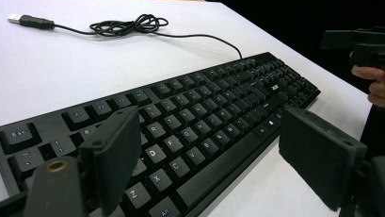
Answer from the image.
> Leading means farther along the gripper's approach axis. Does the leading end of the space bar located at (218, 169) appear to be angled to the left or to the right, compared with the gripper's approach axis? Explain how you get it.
Ends: right (258, 135); left (177, 205)
Axis, left to right (right, down, forward): x=0.68, y=-0.31, z=0.66
Fingers: x=0.01, y=-0.32, z=0.95
Result: right
